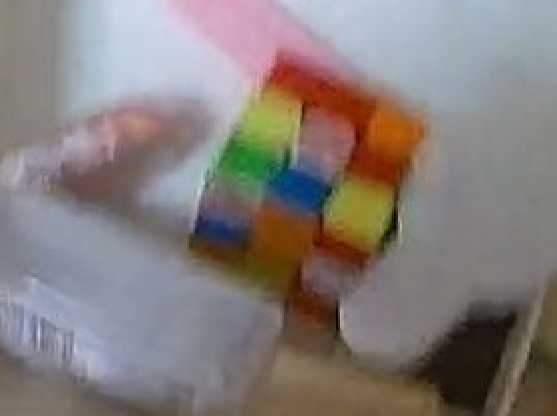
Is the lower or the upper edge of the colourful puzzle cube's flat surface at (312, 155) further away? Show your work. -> Normal (right, down, forward): [0.20, -0.52, -0.83]
Result: The upper edge.
